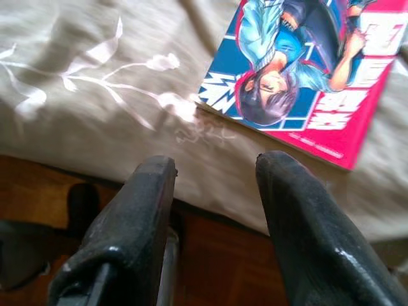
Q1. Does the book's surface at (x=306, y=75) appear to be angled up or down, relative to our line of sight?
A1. up

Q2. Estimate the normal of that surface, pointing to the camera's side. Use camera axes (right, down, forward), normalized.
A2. (0.01, -0.10, -1.00)

